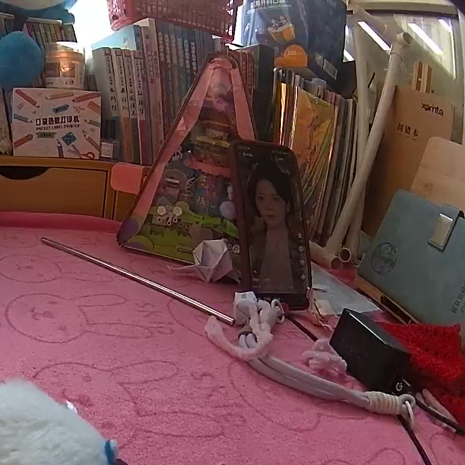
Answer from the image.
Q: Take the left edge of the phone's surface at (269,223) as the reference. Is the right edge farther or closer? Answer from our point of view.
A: farther
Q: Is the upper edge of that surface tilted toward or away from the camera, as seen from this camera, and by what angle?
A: away by 14°
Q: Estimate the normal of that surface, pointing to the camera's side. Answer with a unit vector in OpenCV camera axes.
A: x=0.39, y=-0.19, z=-0.90
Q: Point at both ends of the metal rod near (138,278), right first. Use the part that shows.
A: (234,323) and (40,239)
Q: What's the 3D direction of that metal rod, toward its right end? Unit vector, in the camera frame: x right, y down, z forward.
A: x=0.88, y=0.28, z=-0.37
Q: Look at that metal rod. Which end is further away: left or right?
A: left
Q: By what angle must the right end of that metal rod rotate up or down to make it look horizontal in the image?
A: turn it up by 23°
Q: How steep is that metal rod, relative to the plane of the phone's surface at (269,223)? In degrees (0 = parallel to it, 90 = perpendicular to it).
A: 39°
